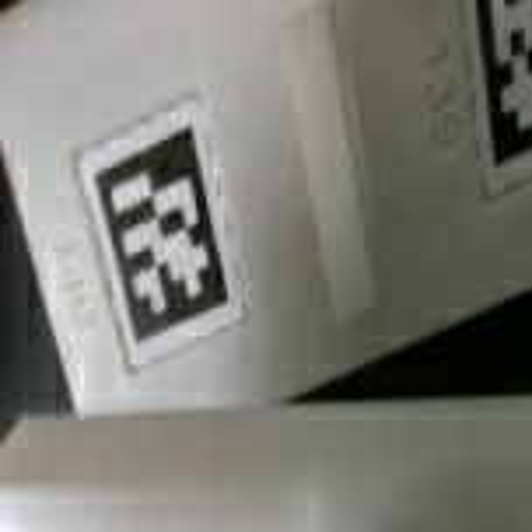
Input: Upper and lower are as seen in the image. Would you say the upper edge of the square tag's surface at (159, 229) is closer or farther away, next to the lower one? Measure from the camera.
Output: closer
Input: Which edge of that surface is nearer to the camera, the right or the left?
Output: right
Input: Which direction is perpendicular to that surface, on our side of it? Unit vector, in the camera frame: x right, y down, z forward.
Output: x=-0.25, y=0.23, z=-0.94
